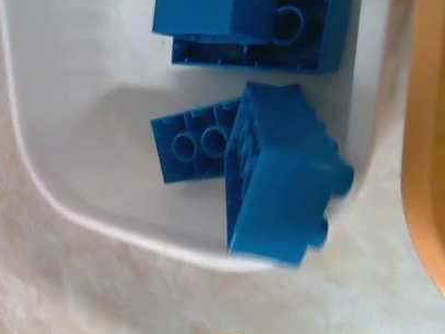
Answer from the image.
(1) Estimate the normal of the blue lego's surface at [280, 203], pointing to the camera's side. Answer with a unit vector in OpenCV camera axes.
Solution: x=0.11, y=0.42, z=-0.90
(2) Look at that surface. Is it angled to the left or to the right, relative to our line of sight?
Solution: Right.
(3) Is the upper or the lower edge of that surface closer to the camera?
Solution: Upper.
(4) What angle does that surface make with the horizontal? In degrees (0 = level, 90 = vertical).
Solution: 39 degrees.
